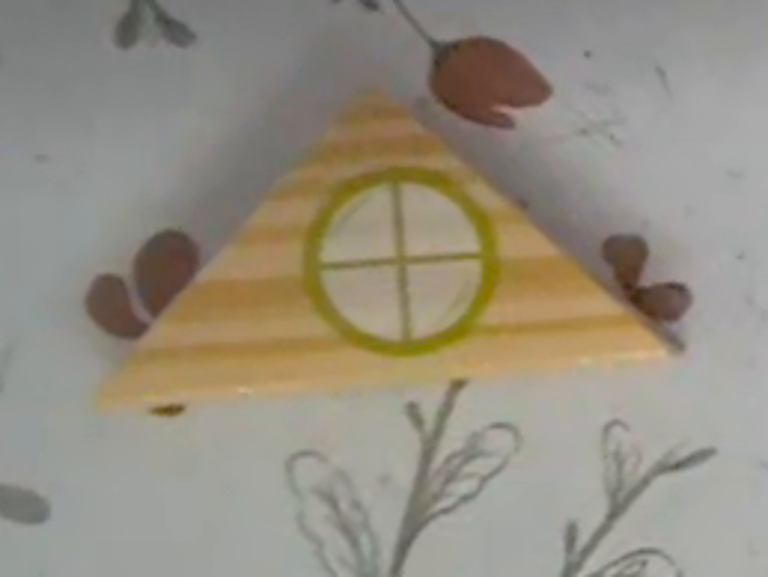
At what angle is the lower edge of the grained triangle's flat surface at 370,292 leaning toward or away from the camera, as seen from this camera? 1 degree toward.
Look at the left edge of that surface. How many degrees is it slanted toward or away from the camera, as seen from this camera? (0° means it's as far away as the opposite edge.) 14 degrees away.
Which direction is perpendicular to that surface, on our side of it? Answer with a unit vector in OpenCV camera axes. (-0.24, -0.02, -0.97)
